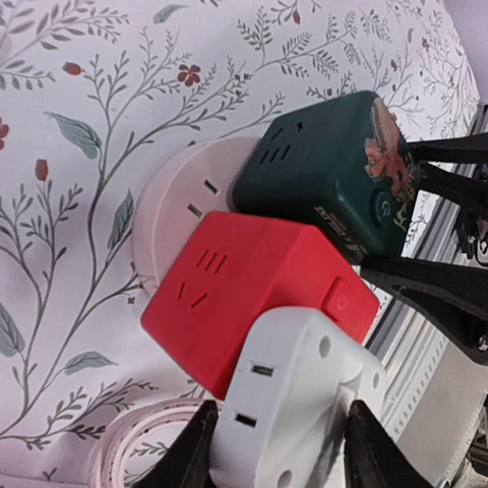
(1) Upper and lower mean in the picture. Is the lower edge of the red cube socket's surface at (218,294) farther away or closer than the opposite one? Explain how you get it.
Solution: Normal (right, down, forward): (-0.63, -0.51, -0.58)
Result: closer
